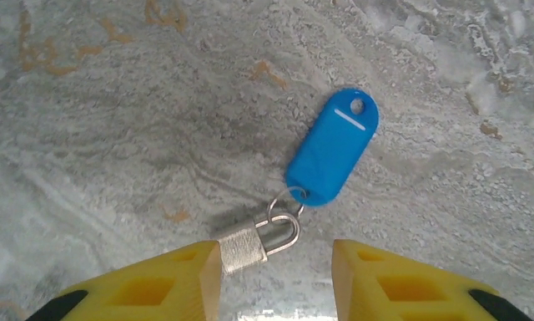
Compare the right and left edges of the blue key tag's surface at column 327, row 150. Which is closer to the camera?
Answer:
the left edge
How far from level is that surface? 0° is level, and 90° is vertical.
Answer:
5°
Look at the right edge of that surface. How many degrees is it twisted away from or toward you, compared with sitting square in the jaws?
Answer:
away from me by 6°
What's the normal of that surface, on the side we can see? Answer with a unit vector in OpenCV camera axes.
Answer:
[0.07, 0.11, -0.99]
